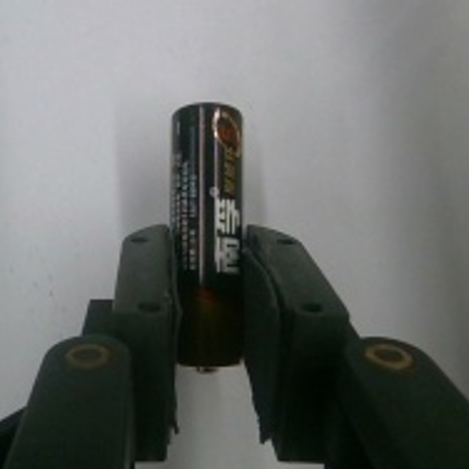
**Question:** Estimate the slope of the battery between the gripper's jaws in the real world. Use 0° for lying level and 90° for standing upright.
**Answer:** 1°.

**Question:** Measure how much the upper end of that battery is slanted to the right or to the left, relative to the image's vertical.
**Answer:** Left by 2°.

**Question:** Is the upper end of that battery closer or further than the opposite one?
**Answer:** Further.

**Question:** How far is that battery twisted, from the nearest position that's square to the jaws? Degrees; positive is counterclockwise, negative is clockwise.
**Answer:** 2

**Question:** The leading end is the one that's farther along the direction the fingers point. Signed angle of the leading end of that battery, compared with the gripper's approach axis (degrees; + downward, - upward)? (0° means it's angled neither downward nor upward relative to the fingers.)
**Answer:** -65

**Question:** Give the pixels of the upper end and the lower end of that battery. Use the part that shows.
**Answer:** (202, 103) and (212, 367)

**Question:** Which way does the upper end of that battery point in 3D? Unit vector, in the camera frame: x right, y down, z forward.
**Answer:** [-0.05, -0.99, 0.16]

